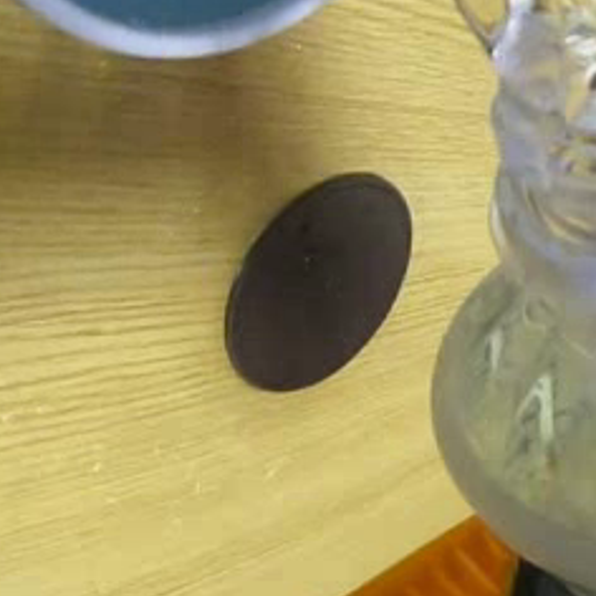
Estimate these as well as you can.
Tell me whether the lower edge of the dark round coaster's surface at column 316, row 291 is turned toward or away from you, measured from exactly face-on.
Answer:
away from me
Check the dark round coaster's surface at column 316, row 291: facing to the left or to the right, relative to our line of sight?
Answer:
to the right
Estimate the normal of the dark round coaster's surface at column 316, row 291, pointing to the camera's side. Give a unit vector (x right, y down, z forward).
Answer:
(0.66, 0.42, -0.63)
